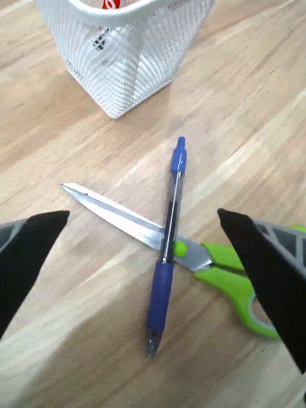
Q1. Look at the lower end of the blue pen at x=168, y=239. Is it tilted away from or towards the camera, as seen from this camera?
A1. towards

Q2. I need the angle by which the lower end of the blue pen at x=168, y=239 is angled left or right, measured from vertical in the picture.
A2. left by 8 degrees

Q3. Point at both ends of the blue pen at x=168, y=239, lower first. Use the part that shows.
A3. x=149, y=357 and x=182, y=136

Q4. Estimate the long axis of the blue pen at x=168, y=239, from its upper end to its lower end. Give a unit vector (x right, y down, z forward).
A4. [-0.17, 0.96, -0.24]

